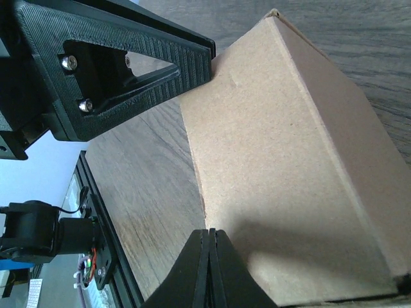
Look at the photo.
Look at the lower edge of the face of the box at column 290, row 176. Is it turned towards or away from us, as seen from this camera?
towards
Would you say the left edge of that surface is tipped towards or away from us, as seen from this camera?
away
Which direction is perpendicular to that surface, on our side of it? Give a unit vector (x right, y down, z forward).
[-0.70, -0.20, -0.68]
